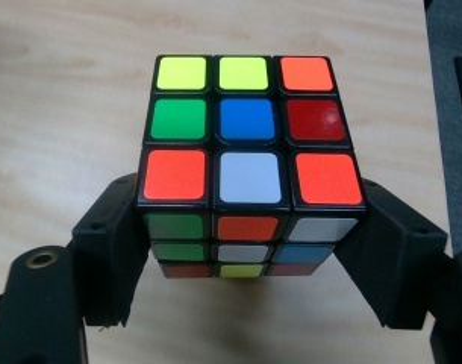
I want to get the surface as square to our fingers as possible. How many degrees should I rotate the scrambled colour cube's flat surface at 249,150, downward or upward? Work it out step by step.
Normal (right, down, forward): x=0.05, y=-0.45, z=-0.89
Fingers: x=-0.07, y=-0.31, z=0.95
Result: Turn it 45° downward.
